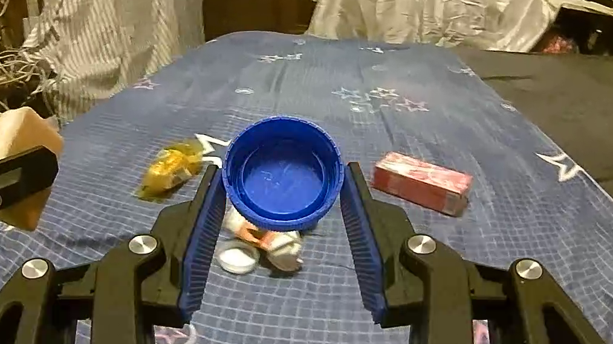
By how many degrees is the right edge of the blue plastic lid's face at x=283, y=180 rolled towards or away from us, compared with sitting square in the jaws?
1 degree towards

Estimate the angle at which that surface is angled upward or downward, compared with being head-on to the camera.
26 degrees up

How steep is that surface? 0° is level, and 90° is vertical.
31 degrees

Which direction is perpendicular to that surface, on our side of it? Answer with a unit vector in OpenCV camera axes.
x=0.03, y=-0.45, z=-0.89

